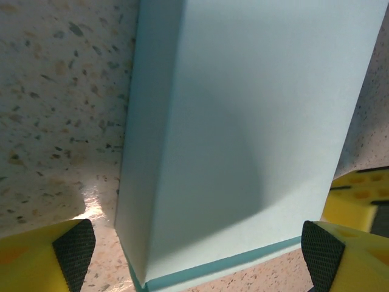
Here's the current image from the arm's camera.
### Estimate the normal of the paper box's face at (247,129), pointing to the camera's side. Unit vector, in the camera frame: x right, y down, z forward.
[0.47, 0.27, -0.84]

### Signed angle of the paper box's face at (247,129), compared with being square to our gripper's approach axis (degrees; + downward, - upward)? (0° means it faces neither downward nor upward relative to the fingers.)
-9

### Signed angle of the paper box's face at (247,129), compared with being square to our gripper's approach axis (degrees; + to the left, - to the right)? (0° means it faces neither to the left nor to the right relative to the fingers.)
-29

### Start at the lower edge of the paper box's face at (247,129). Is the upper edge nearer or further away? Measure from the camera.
nearer

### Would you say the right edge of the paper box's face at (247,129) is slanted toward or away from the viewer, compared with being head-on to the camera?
away from the viewer

